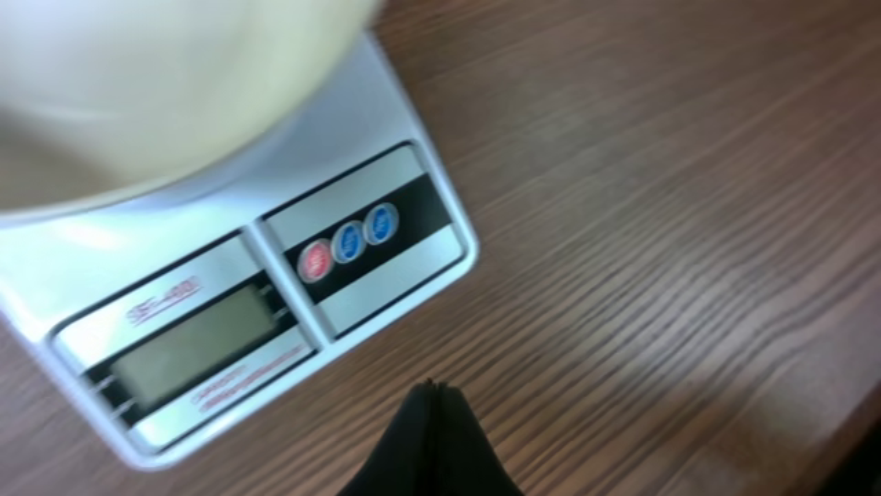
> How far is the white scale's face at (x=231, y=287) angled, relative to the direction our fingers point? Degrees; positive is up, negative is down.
21
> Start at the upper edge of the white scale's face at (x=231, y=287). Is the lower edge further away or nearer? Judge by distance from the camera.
Further away
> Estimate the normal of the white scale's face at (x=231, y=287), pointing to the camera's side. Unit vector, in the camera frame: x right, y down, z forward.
[0.37, 0.08, -0.92]
